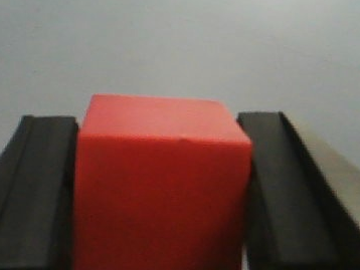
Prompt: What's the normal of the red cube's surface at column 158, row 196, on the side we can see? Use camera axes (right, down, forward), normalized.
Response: (0.13, 0.46, -0.88)

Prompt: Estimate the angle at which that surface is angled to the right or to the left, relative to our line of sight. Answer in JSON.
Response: {"direction": "right", "degrees": 6}

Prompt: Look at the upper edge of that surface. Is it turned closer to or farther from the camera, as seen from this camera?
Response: Closer

